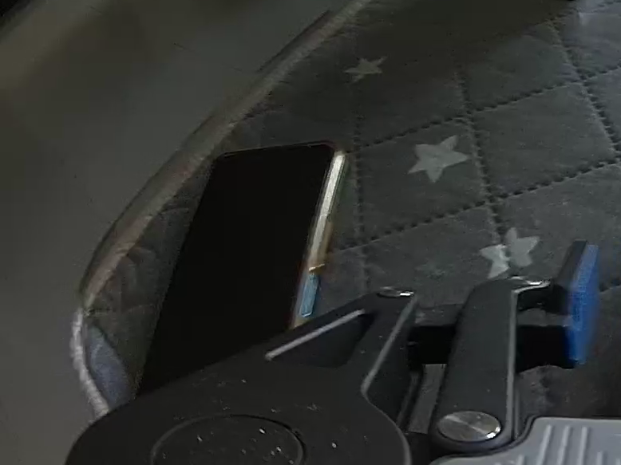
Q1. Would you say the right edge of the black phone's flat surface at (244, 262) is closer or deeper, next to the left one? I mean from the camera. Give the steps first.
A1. Normal (right, down, forward): [-0.42, -0.58, -0.69]
Result: closer

